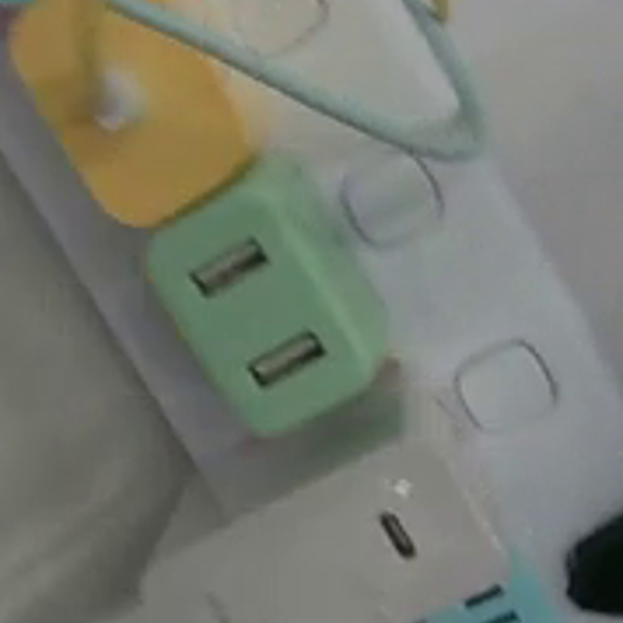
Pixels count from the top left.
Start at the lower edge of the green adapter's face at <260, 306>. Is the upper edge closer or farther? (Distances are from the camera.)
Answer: closer
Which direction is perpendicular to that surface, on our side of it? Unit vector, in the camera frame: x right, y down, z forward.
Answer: (-0.02, 0.21, -0.98)
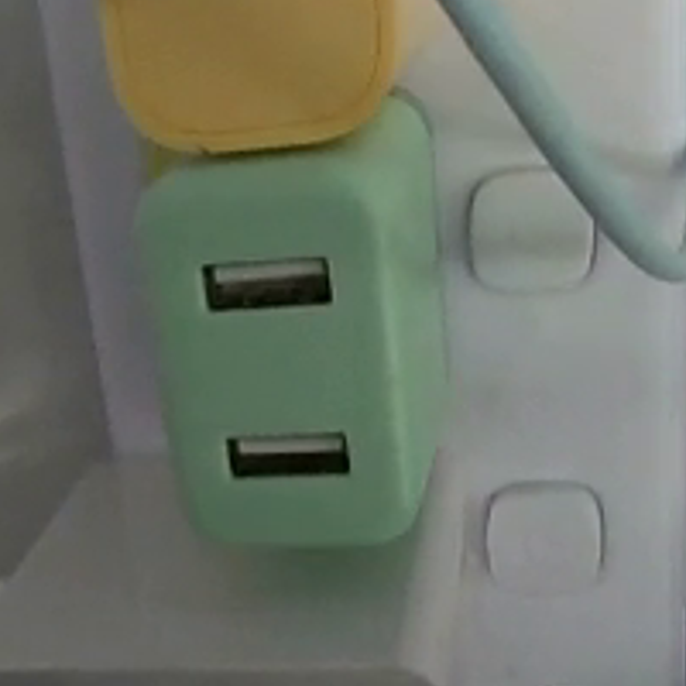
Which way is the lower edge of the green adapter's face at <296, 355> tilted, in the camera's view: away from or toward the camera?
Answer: away
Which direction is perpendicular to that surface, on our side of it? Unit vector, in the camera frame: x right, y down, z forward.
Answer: (-0.10, 0.35, -0.93)
